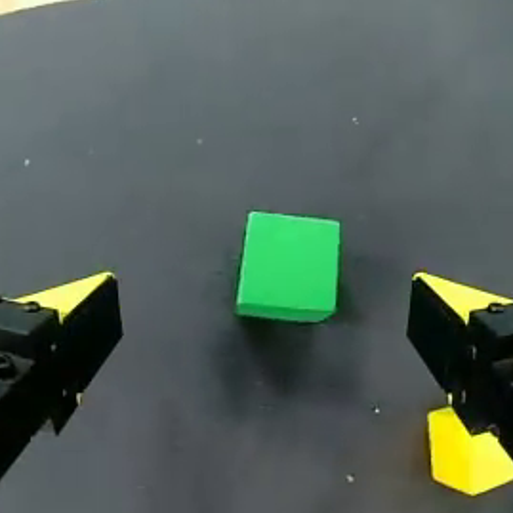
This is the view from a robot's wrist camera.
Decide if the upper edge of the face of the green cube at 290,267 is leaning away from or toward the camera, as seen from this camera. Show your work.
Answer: Normal (right, down, forward): (0.02, -0.28, -0.96)
Result: Away
